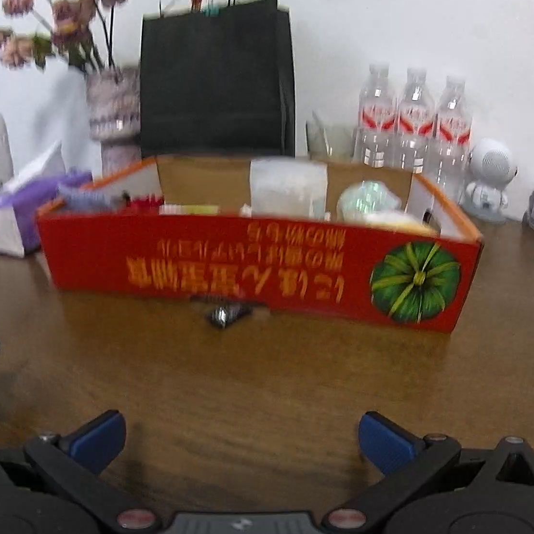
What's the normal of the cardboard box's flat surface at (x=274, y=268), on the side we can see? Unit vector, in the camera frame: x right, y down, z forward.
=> (-0.19, 0.49, -0.85)
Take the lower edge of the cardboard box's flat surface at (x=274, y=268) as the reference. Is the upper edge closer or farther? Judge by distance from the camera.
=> closer
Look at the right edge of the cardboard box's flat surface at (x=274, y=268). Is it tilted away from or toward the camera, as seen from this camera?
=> toward the camera
